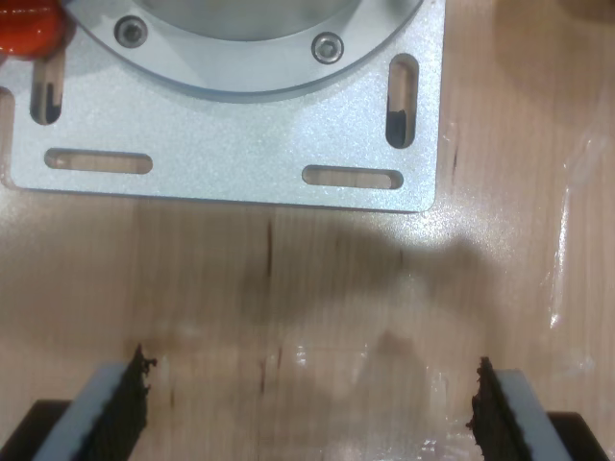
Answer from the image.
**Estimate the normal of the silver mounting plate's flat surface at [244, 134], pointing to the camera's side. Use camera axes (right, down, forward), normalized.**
x=0.07, y=0.02, z=-1.00

